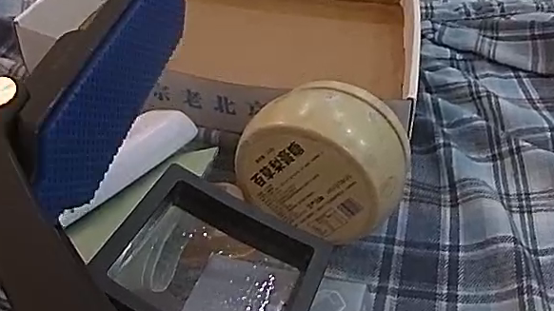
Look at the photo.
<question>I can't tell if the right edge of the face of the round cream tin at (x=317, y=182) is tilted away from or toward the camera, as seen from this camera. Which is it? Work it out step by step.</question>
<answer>Normal (right, down, forward): (-0.45, 0.48, -0.75)
Result: Toward the camera</answer>
